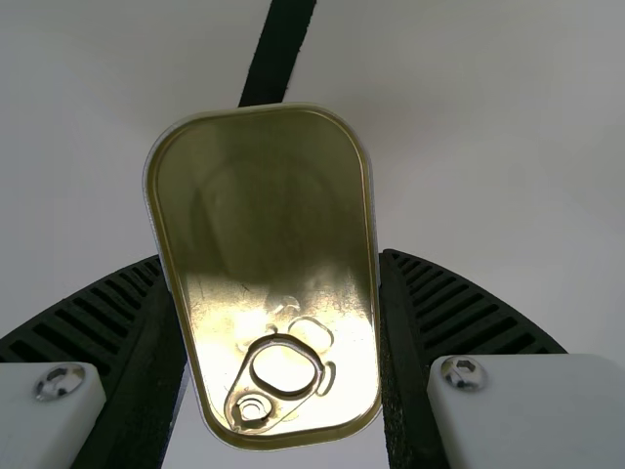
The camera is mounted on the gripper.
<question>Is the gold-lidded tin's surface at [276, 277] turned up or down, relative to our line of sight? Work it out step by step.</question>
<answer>Normal (right, down, forward): (0.10, 0.14, -0.99)
Result: Down</answer>
